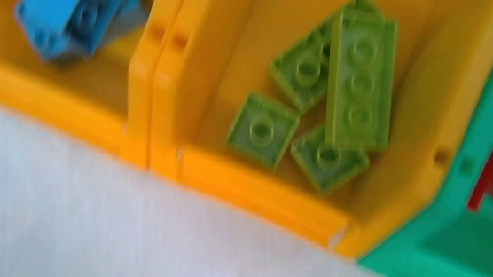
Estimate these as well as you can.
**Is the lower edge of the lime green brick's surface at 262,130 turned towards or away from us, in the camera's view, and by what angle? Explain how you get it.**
Normal (right, down, forward): (-0.08, -0.14, -0.99)
Result: towards by 9 degrees

